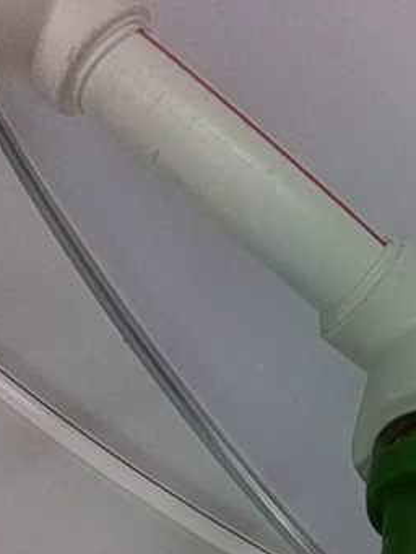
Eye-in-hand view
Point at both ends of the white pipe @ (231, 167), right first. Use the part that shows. (355, 287) and (106, 48)
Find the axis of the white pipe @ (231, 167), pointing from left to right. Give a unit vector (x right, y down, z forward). [0.74, 0.67, 0.00]
